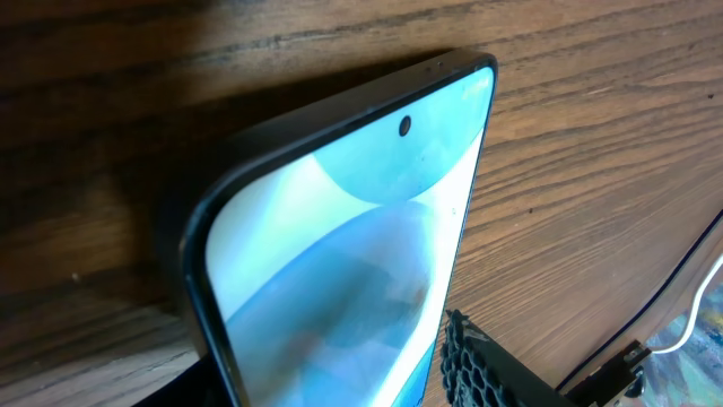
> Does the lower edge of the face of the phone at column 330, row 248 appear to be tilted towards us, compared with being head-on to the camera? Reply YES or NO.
NO
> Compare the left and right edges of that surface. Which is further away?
The right edge.
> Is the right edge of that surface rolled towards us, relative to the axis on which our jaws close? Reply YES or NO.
NO
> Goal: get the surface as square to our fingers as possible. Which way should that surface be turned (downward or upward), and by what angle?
Turn it 7° upward.
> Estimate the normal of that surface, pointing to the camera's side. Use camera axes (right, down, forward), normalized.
[0.66, 0.41, -0.63]
